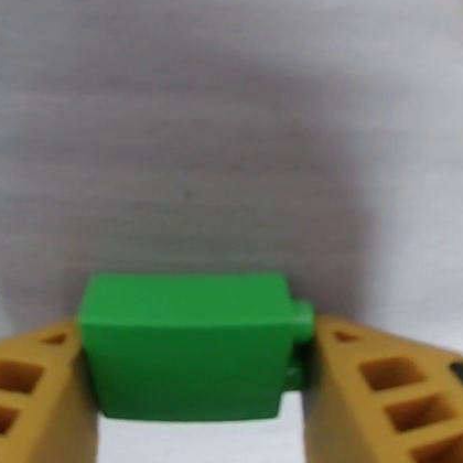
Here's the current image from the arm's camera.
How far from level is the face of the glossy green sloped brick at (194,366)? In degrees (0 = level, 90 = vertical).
4 deg.
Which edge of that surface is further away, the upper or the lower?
Lower.
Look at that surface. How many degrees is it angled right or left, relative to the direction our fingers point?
1 deg left.
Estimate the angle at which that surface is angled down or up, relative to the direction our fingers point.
15 deg up.
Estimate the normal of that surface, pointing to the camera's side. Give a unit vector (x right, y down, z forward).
[0.07, 0.45, -0.89]
